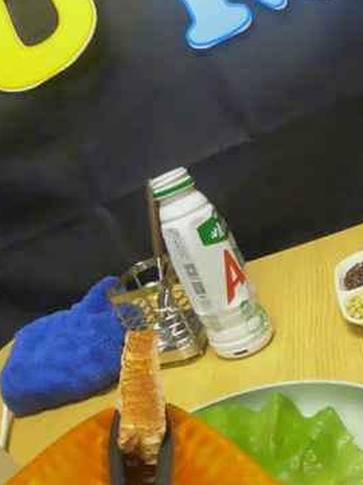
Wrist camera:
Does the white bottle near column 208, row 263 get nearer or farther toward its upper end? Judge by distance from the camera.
Nearer.
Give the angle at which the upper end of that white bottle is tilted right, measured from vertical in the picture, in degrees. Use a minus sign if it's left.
-25
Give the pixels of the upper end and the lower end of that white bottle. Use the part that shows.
column 165, row 173 and column 249, row 355
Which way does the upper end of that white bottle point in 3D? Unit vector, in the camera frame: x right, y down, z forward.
x=-0.38, y=-0.92, z=-0.13
